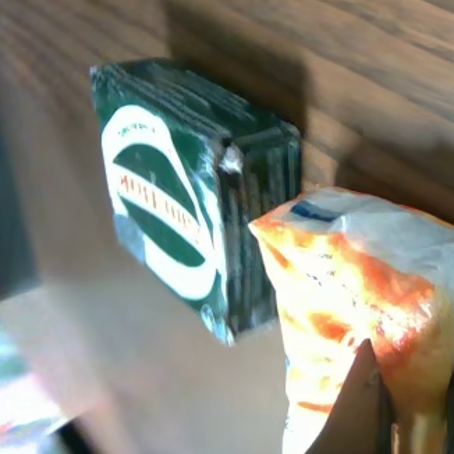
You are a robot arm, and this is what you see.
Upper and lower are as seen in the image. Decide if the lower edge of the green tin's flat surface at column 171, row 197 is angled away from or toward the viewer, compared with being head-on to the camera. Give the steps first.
Normal (right, down, forward): x=-0.82, y=0.34, z=-0.46
Result: away from the viewer
